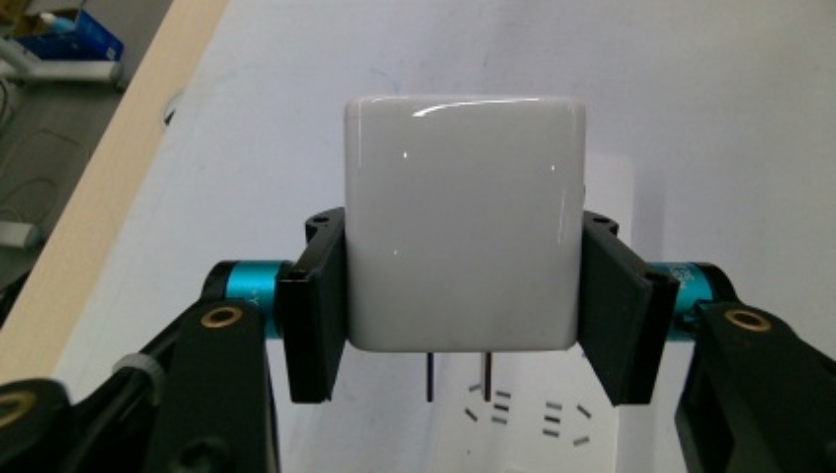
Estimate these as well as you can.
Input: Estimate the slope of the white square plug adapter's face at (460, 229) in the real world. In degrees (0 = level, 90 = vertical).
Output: 29°
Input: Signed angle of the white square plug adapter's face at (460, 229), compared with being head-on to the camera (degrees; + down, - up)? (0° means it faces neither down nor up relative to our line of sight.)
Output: 6
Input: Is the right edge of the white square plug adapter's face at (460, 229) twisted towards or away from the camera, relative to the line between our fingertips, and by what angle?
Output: 0°
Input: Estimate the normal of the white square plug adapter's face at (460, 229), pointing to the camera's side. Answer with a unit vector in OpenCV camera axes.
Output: x=0.00, y=0.11, z=-0.99
